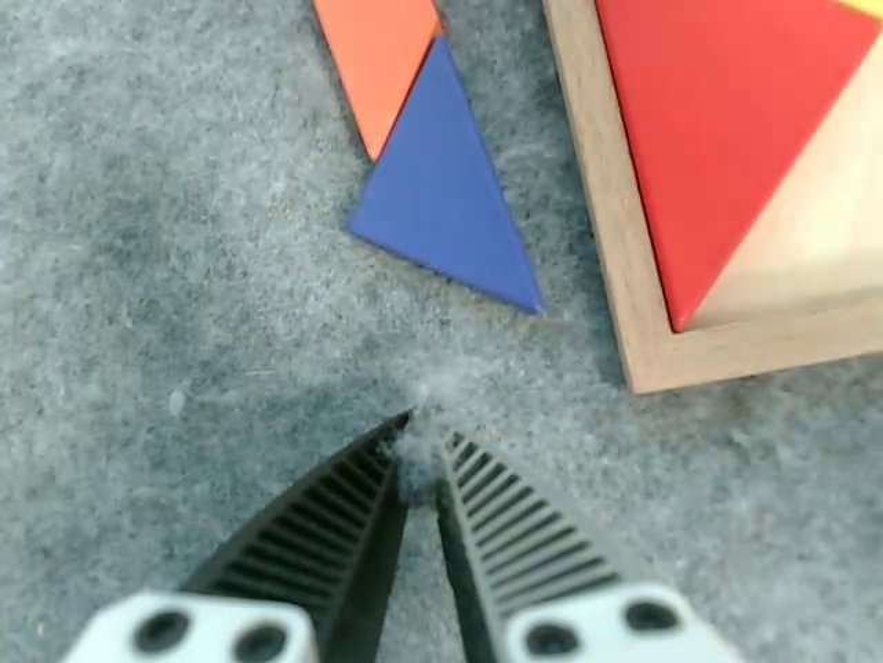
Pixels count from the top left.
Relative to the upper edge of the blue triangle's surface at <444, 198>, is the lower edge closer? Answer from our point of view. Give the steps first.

Normal (right, down, forward): [-0.20, -0.12, -0.97]
Result: Yes.

